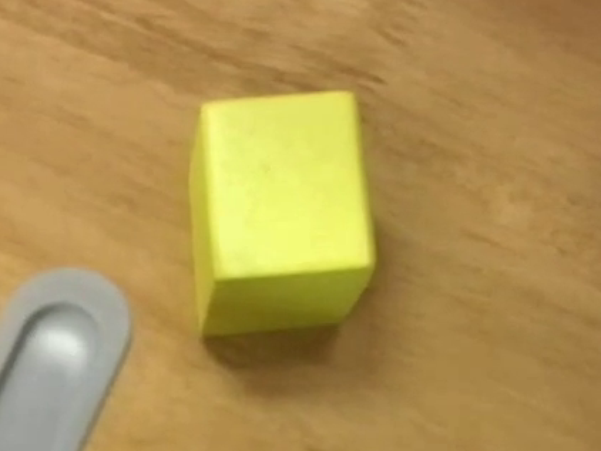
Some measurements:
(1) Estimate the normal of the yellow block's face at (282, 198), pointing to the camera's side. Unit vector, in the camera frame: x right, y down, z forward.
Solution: [0.00, -0.41, -0.91]
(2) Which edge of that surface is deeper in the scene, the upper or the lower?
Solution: Upper.
